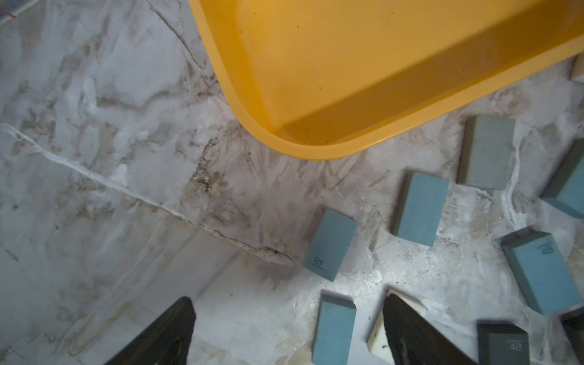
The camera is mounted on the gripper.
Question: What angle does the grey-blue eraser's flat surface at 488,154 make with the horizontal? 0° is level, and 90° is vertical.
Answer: 2°

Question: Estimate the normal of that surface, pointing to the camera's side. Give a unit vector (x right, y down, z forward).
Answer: (-0.09, -0.06, -0.99)

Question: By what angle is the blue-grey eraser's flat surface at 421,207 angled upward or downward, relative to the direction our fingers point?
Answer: upward by 28°

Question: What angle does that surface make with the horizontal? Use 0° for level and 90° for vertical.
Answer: 1°

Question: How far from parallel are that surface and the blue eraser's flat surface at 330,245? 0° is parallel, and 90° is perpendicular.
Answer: 3°

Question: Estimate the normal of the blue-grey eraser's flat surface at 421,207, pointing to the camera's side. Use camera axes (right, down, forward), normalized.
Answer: (-0.11, -0.05, -0.99)

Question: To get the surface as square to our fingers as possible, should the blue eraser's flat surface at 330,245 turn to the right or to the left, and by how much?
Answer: turn it to the right by 4°

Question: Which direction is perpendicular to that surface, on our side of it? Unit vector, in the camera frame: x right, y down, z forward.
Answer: (-0.05, -0.05, -1.00)

